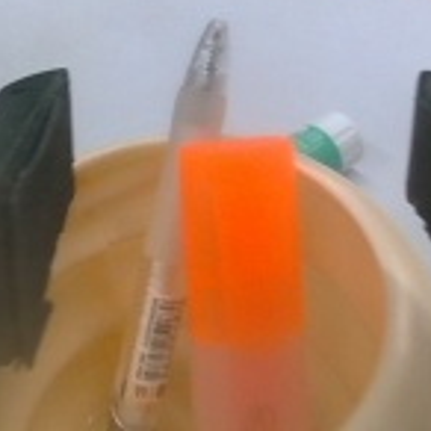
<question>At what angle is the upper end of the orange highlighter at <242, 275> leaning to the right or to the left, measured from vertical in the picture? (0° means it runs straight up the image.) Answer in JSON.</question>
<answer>{"direction": "left", "degrees": 2}</answer>
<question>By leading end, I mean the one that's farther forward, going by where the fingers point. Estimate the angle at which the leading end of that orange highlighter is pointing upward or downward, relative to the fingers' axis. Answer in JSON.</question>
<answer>{"direction": "up", "degrees": 71}</answer>
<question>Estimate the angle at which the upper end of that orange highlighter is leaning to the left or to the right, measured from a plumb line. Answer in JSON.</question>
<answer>{"direction": "right", "degrees": 1}</answer>
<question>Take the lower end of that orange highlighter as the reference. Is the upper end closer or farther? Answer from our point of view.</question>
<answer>closer</answer>
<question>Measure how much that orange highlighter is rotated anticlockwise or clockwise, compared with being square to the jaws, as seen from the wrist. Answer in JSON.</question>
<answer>{"direction": "anticlockwise", "degrees": 2}</answer>
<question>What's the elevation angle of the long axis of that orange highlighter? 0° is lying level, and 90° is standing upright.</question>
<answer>54°</answer>
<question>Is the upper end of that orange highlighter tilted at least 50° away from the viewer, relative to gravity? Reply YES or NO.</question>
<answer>NO</answer>
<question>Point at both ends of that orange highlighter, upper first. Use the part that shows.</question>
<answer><239, 138> and <247, 430></answer>
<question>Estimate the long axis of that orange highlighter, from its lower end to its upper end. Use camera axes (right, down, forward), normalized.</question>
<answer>(-0.02, -0.98, -0.20)</answer>
